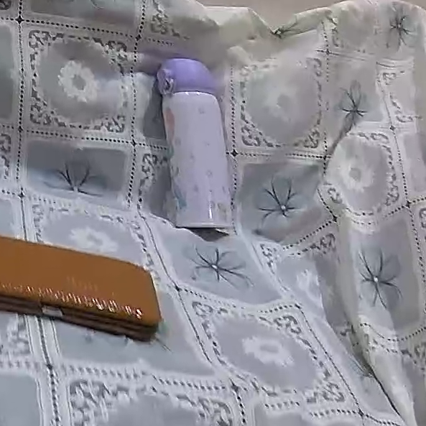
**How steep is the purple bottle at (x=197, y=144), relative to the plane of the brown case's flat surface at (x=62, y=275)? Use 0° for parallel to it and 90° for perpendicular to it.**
56°.

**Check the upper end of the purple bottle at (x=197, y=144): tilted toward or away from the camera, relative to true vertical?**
Away.

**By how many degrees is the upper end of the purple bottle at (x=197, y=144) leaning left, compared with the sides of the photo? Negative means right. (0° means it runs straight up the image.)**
8

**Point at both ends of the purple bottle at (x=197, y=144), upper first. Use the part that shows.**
(x=181, y=57) and (x=207, y=233)

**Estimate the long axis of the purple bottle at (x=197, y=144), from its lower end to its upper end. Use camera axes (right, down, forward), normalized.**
(-0.05, -1.00, 0.06)

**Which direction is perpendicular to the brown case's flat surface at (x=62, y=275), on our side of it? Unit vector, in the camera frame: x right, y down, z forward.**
(0.37, -0.87, -0.34)

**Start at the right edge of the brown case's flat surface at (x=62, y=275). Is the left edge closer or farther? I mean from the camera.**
Closer.

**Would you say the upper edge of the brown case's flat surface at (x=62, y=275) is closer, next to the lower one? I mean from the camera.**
Nope.

